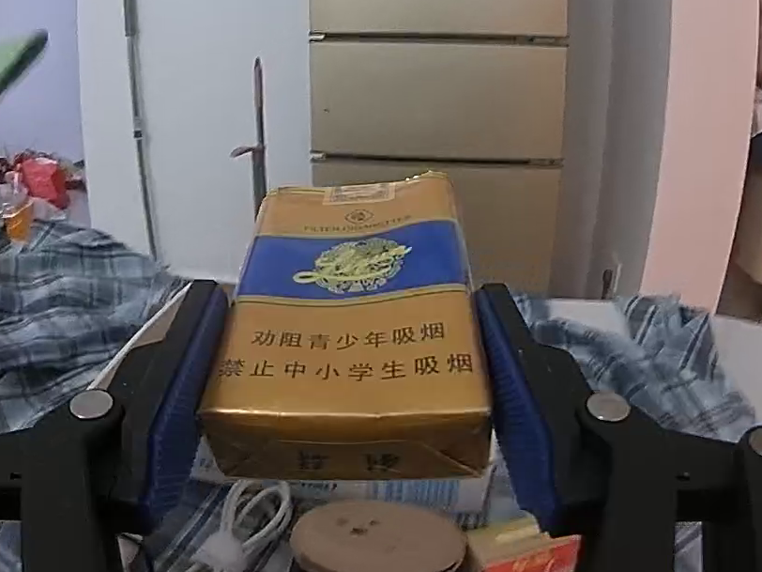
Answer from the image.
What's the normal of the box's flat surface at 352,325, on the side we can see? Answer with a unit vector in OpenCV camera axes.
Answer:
x=-0.05, y=-0.76, z=-0.64
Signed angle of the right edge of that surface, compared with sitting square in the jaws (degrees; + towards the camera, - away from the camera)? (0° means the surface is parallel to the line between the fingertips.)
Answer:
5
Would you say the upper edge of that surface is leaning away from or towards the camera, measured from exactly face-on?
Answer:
Away from the camera.
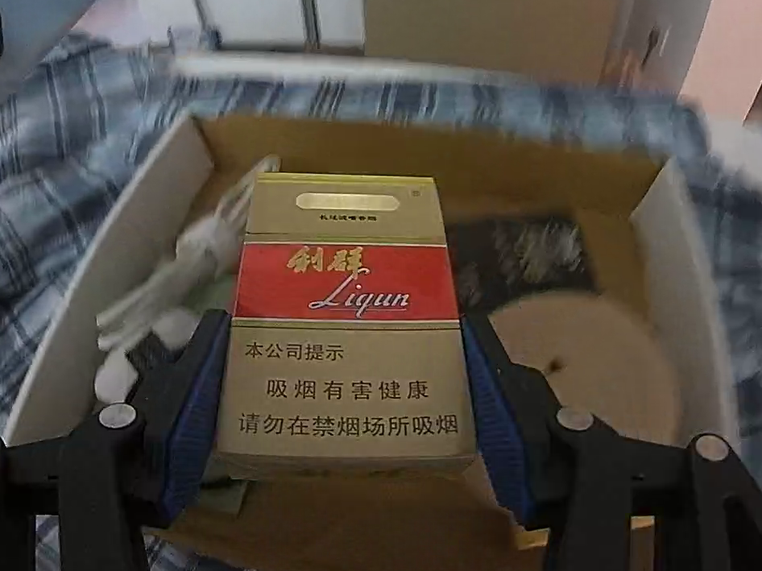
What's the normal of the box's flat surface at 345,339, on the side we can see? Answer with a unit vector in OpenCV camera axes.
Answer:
x=0.09, y=-0.55, z=-0.83
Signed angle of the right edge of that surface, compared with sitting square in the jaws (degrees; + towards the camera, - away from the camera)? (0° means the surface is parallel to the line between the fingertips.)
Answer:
-1
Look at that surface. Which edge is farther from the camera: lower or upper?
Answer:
The upper edge.
